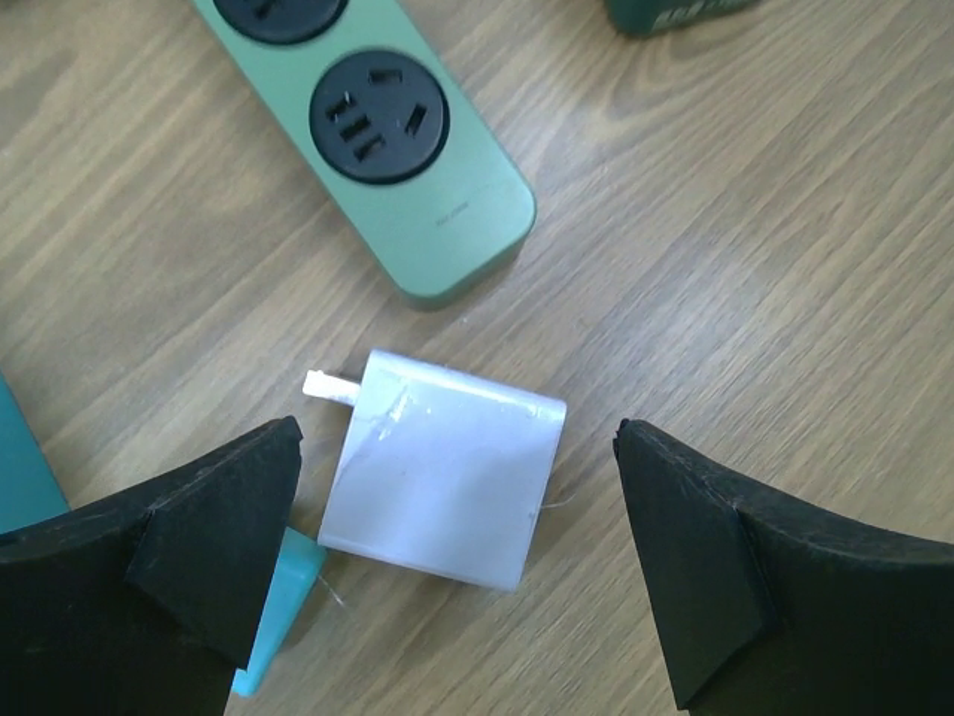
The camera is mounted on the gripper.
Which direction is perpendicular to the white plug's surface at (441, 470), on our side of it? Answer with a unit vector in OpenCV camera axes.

(0.05, 0.00, -1.00)

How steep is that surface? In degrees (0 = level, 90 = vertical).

2 deg

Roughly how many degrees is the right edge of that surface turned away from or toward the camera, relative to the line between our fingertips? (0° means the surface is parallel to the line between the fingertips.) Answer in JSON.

{"direction": "away", "degrees": 3}

